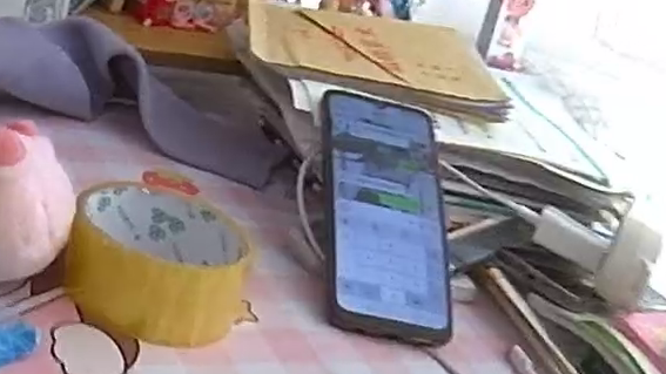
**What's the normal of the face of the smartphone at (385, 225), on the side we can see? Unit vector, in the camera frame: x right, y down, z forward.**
x=0.32, y=-0.55, z=-0.77

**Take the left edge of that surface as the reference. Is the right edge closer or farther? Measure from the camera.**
farther

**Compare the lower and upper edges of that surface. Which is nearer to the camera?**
the lower edge

